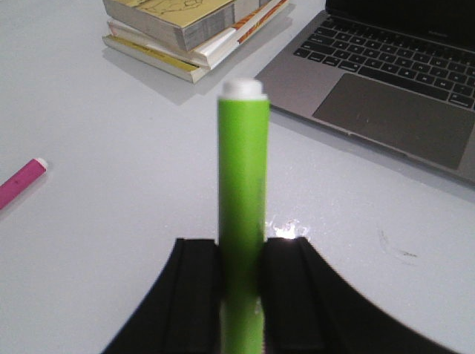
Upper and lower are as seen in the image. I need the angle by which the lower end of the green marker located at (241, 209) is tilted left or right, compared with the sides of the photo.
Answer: 0°
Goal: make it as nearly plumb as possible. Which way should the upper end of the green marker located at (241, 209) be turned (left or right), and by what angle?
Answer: turn it left by 6°
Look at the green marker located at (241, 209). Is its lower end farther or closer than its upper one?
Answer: farther
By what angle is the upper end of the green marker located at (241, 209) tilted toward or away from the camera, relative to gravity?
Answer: away by 34°
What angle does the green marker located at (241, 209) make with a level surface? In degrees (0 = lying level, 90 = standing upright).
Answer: 56°
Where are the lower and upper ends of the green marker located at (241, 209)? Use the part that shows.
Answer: (241, 353) and (241, 79)
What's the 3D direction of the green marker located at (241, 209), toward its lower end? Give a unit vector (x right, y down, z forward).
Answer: [0.00, 0.95, 0.32]
